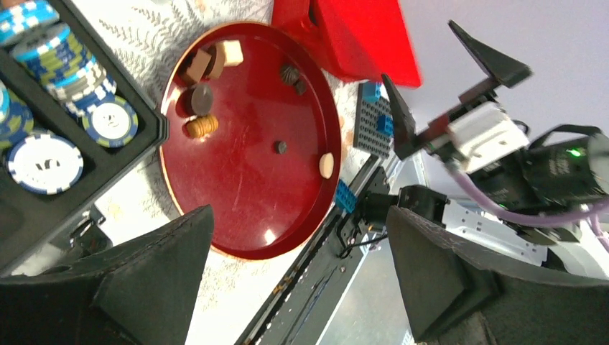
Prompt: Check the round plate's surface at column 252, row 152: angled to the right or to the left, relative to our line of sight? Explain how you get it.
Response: Normal (right, down, forward): x=0.75, y=0.02, z=-0.66
Result: Right.

